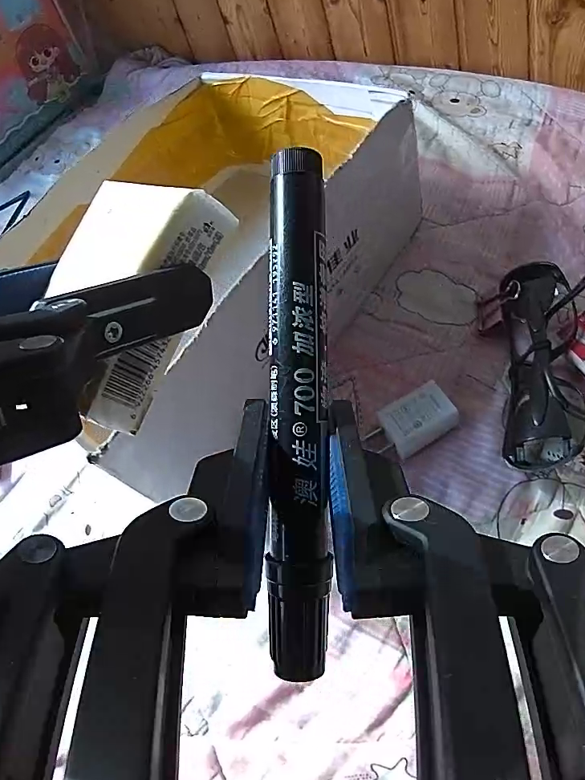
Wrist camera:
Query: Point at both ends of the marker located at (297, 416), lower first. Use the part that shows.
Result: (301, 682) and (292, 146)
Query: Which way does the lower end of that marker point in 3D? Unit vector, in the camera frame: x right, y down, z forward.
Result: x=0.01, y=1.00, z=-0.06
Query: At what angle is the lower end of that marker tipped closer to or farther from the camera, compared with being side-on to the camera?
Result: 1° closer
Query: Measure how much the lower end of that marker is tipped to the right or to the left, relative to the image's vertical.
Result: 1° right
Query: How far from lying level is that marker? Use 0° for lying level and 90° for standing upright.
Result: 25°
